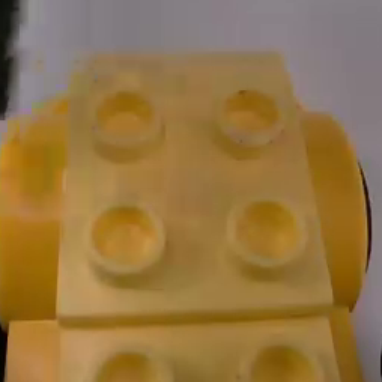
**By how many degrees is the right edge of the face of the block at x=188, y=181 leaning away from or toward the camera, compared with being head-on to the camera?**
2 degrees away from the camera

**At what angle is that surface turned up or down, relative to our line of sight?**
24 degrees up

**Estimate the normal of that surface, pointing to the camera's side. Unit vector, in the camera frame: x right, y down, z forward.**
(0.04, -0.39, -0.92)

